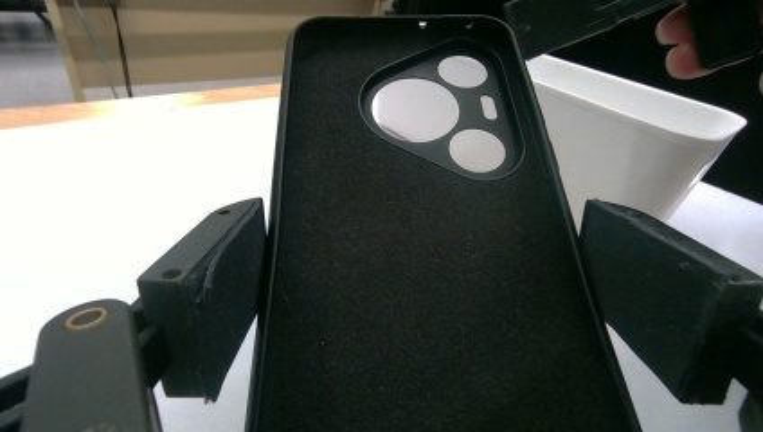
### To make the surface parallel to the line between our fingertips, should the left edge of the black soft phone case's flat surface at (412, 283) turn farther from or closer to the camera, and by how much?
0°.

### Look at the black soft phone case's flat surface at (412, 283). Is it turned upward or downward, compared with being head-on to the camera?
Upward.

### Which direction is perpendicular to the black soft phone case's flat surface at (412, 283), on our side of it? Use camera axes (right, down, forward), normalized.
[0.01, -0.45, -0.89]

